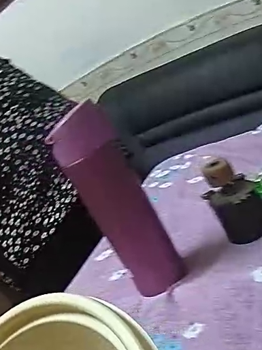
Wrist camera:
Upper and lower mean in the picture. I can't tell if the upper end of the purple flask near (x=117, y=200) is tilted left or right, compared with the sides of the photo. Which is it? Left
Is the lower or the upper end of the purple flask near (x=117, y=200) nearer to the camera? Upper
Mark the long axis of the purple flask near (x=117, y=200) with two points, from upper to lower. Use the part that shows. (x=64, y=112) and (x=168, y=289)
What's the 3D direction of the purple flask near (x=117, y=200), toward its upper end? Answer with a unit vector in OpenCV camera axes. x=-0.47, y=-0.86, z=-0.17
